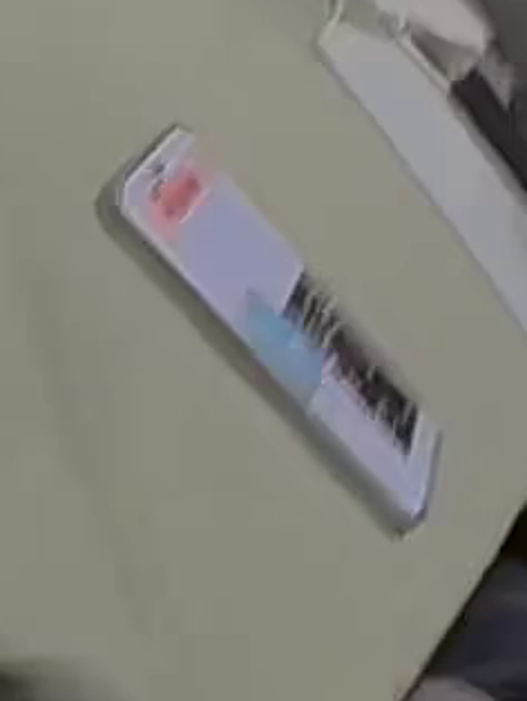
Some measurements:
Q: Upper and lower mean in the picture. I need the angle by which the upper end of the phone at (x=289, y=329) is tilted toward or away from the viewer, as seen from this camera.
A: Toward by 5 degrees
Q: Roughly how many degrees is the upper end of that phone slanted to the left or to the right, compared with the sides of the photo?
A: Left by 40 degrees
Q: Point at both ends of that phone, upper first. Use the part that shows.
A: (x=142, y=155) and (x=434, y=508)
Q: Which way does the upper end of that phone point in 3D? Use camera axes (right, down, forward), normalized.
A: (-0.64, -0.76, -0.08)
